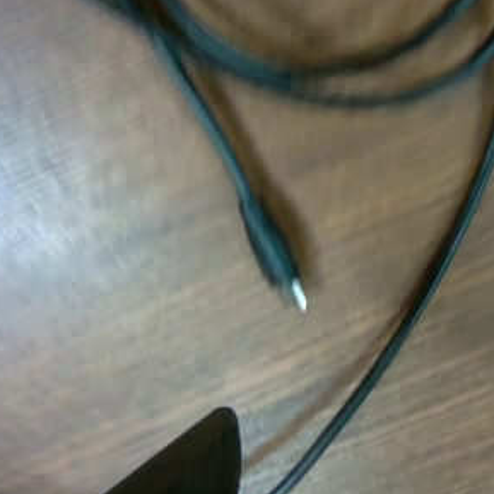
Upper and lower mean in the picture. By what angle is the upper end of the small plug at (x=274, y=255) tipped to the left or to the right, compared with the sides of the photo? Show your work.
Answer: Ends: upper (x=246, y=198); lower (x=302, y=312)
Result: left by 26 deg
